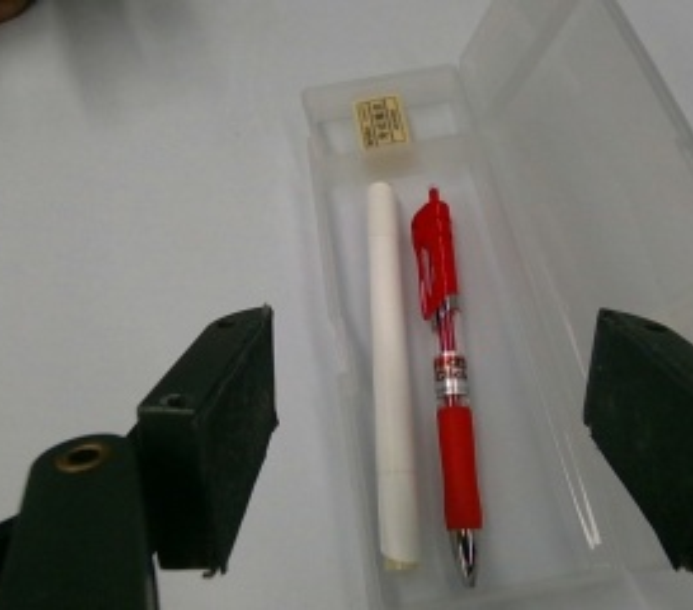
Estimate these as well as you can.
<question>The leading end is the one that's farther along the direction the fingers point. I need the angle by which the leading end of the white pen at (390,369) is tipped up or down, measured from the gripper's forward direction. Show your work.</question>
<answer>Ends: upper (379,183); lower (401,568)
Axis, lower to upper (right, down, forward): x=-0.02, y=-0.89, z=0.45
Fingers: x=0.05, y=-0.31, z=0.95
Result: up by 46 deg</answer>
